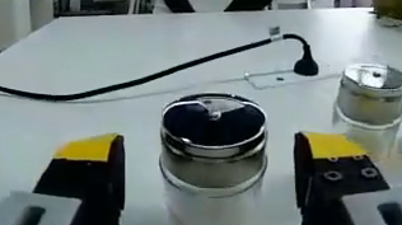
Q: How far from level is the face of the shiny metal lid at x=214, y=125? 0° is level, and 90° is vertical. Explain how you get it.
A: Normal (right, down, forward): (-0.02, -0.83, -0.56)
Up: (-0.01, -0.86, -0.51)
Result: 3°
